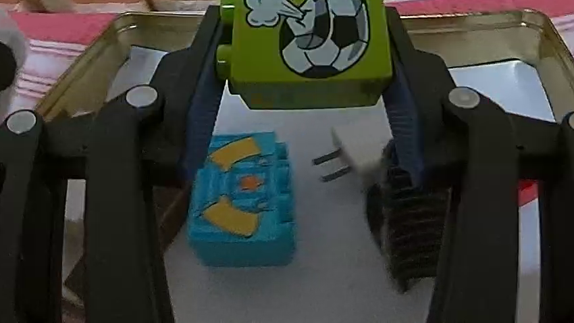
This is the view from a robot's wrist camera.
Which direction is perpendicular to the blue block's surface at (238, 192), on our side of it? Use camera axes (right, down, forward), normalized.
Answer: [-0.10, -0.58, -0.81]
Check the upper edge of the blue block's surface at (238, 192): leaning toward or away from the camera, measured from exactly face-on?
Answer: away
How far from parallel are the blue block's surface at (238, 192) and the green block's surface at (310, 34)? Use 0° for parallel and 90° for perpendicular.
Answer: 30°
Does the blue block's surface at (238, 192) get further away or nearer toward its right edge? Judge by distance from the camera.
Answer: nearer
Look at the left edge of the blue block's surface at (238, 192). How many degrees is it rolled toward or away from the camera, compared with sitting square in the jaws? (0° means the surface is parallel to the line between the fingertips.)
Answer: 5° away
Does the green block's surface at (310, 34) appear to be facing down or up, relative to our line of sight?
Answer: up
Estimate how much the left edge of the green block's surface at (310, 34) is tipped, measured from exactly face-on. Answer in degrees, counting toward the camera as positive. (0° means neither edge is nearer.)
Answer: -3
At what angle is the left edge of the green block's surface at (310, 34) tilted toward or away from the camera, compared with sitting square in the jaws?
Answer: 4° away
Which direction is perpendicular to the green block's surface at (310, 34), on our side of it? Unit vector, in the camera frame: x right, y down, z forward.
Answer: [-0.10, -0.08, -0.99]
